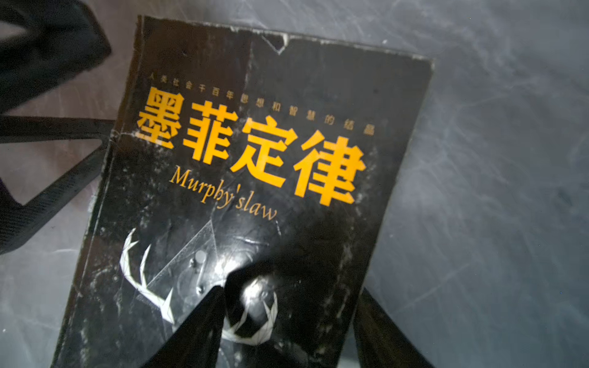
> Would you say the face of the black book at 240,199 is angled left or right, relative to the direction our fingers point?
Left
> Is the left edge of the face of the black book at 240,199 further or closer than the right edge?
Further
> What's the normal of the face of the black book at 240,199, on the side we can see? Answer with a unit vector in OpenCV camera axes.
x=-0.19, y=-0.02, z=-0.98
